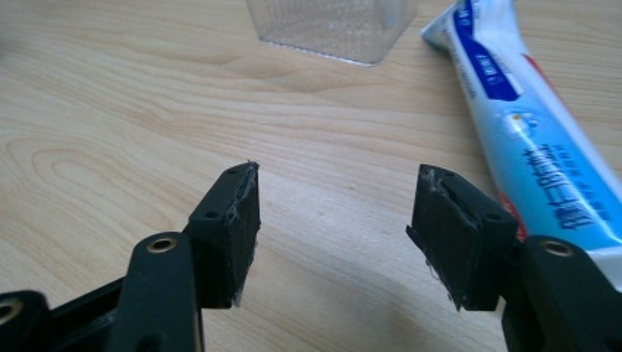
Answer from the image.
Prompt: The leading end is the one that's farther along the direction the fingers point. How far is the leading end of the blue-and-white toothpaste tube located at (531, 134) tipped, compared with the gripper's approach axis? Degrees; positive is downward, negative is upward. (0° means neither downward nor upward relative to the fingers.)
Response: -35

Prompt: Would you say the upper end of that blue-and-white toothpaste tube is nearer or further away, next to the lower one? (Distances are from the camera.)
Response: further away

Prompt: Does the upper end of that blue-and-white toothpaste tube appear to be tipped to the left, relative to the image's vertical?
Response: yes

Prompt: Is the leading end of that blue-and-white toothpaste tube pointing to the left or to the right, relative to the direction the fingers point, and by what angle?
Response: 2 degrees to the right

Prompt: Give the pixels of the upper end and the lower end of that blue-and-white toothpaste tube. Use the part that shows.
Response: (458, 0) and (617, 291)

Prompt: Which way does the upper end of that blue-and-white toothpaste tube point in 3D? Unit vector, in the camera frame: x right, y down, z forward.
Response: (0.03, -0.80, 0.60)

